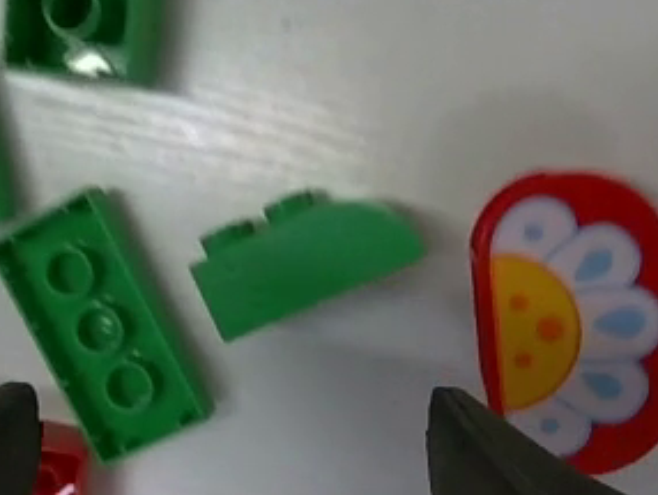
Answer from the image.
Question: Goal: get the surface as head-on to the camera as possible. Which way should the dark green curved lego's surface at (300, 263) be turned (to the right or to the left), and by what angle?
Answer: turn it 12° right

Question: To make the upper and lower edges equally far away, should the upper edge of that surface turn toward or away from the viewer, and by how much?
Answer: turn it 4° toward the viewer

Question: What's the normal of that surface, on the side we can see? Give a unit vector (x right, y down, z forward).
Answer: (-0.18, -0.08, -0.98)

